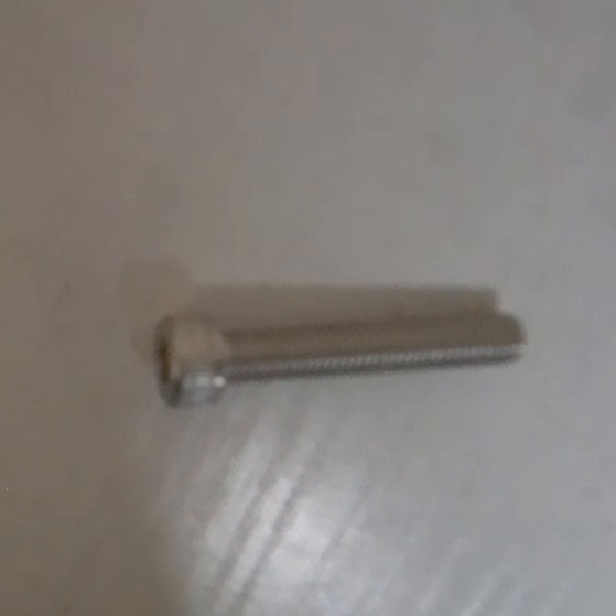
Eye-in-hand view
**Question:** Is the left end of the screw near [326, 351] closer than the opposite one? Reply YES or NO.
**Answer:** YES

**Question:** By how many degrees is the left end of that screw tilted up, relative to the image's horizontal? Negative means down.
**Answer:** -5

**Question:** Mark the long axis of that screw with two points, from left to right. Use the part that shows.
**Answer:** [158, 365] and [524, 334]

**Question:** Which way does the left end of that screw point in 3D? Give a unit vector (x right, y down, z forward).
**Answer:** (-0.92, 0.06, -0.38)

